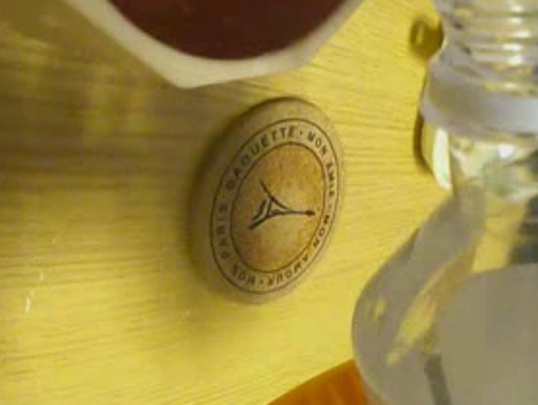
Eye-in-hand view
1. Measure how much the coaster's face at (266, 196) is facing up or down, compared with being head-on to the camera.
down by 12 degrees
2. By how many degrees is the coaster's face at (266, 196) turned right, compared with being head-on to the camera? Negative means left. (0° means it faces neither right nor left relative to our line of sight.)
44
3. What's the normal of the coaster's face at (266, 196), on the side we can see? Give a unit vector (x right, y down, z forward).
x=0.69, y=0.15, z=-0.71
